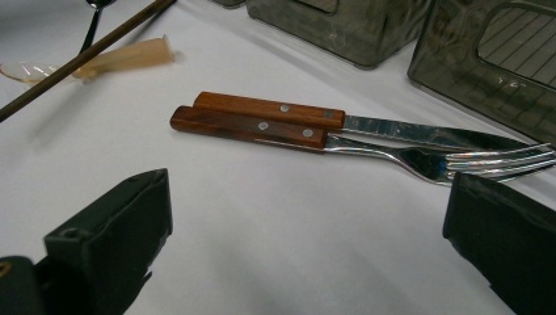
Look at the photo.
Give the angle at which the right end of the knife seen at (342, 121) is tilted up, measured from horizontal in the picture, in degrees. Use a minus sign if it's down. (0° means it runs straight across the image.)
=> -9
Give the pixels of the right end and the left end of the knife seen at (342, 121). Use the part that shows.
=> (526, 150) and (194, 98)
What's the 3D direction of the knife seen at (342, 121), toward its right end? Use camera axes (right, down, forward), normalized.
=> [0.97, 0.18, -0.17]
